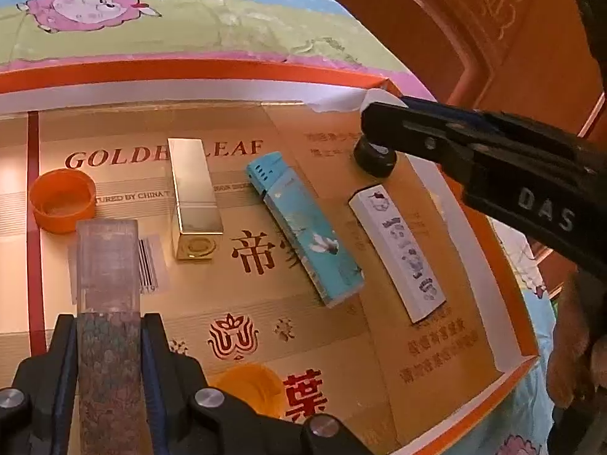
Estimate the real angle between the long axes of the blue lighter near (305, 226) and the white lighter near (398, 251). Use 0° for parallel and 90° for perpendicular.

2 degrees

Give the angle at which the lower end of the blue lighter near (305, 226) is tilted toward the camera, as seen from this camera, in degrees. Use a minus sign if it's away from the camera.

16

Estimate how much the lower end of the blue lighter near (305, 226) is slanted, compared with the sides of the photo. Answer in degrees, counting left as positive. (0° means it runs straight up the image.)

-33

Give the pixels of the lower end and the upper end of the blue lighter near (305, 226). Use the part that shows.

(348, 298) and (257, 157)

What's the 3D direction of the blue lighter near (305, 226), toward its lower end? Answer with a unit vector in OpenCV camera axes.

x=0.54, y=0.80, z=-0.26

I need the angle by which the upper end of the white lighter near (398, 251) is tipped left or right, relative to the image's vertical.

29 degrees left

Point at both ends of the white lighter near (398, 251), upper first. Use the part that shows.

(360, 189) and (431, 315)

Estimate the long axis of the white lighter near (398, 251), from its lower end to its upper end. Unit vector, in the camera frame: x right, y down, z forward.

x=-0.51, y=-0.82, z=0.26

